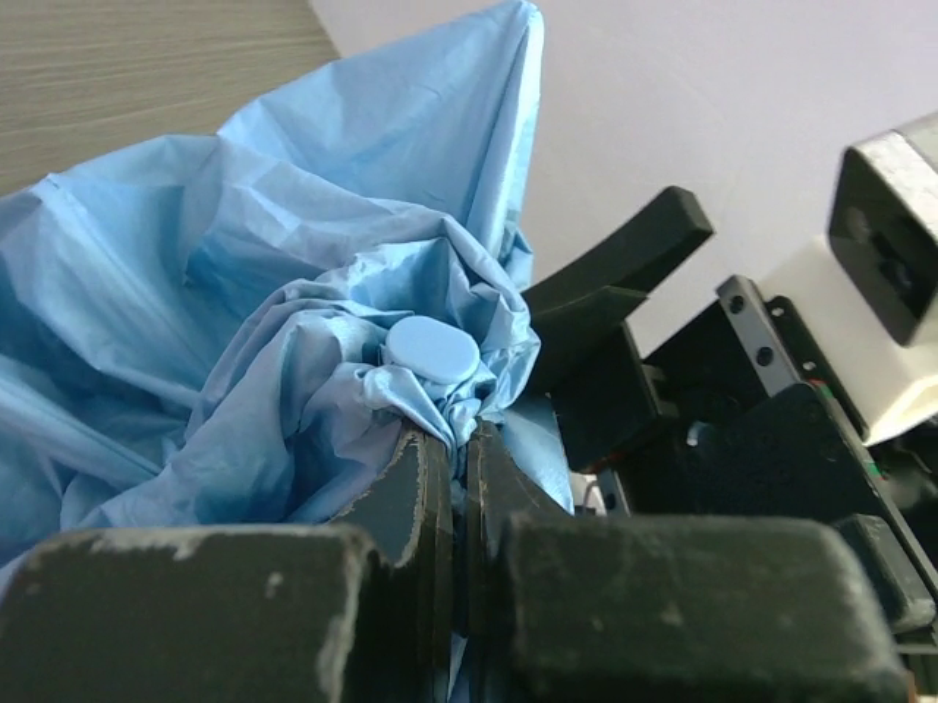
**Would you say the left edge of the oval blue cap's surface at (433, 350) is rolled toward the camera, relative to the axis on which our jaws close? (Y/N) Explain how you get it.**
Normal (right, down, forward): (0.20, -0.72, -0.67)
Line between the fingertips: (1.00, 0.00, 0.01)
Result: Y

